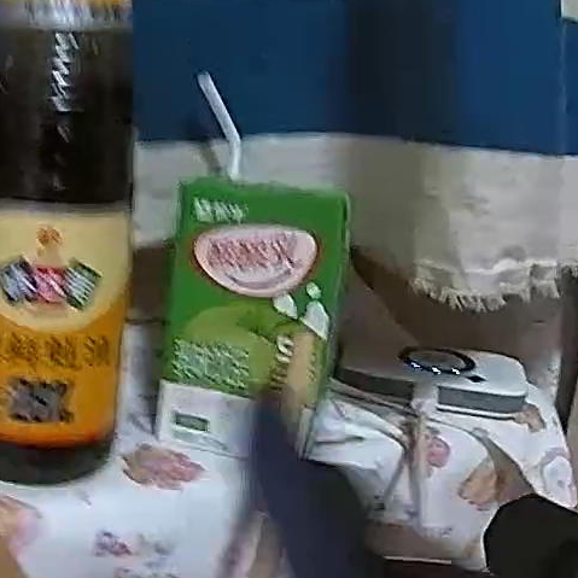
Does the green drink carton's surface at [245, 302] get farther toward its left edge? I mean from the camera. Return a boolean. True
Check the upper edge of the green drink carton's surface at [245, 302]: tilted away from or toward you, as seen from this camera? Toward.
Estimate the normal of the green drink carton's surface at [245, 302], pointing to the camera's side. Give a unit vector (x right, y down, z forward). x=-0.16, y=0.19, z=-0.97
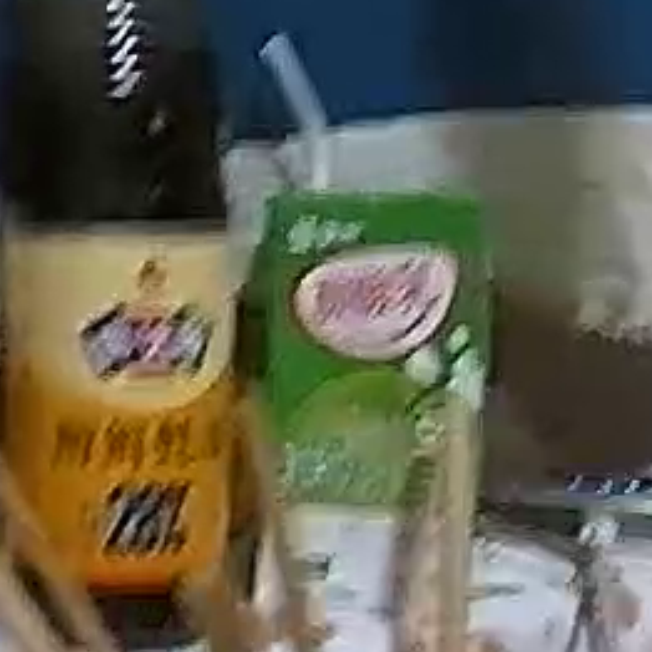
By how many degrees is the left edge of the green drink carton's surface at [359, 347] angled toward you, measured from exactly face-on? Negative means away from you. -2
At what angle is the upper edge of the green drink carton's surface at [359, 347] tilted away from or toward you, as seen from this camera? 6° toward.
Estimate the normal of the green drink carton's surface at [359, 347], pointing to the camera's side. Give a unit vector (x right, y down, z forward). x=-0.06, y=0.09, z=-0.99
